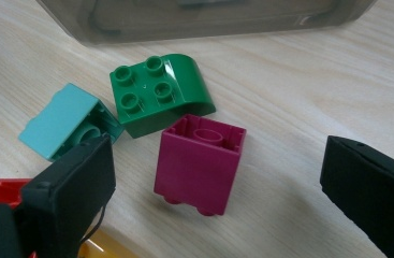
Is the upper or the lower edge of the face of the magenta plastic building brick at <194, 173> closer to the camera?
upper

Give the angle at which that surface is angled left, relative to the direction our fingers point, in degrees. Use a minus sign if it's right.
13

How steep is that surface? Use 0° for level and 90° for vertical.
40°

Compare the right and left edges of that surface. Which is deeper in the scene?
left

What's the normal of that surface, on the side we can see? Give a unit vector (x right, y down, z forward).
x=-0.21, y=0.27, z=-0.94

